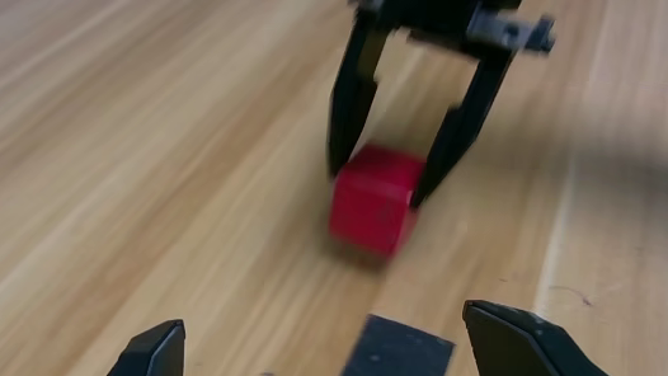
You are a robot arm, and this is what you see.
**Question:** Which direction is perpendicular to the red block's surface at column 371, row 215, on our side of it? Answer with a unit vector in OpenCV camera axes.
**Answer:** (-0.45, 0.35, -0.82)

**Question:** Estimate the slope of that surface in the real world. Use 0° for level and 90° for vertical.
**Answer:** 75 degrees

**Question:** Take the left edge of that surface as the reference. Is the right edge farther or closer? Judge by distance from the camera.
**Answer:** closer

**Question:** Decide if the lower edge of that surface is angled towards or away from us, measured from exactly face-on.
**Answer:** away

